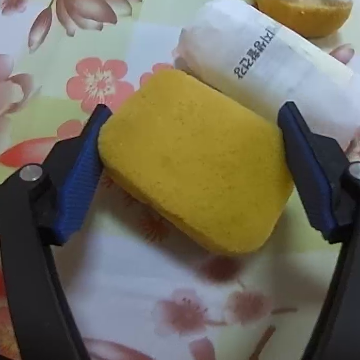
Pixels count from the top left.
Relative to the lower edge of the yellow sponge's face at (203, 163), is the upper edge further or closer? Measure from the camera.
Further.

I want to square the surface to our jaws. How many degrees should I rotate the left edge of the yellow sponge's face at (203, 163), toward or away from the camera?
Turn it away from the camera by 6 deg.

